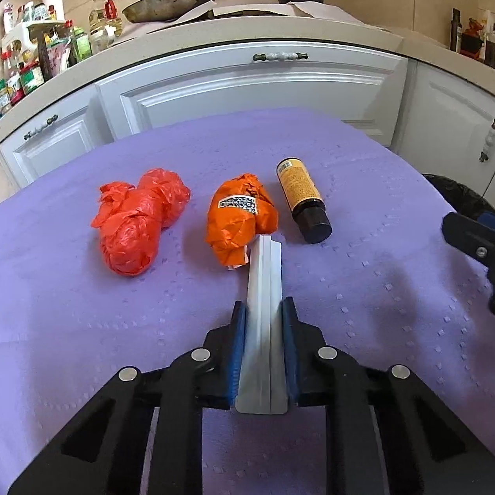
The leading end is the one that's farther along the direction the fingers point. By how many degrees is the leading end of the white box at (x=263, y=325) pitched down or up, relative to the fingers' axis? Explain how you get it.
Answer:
Ends: upper (x=264, y=235); lower (x=262, y=414)
Axis, lower to upper (right, down, forward): (0.05, -0.80, 0.60)
Fingers: (0.05, -0.26, 0.96)
Result: up by 38 degrees
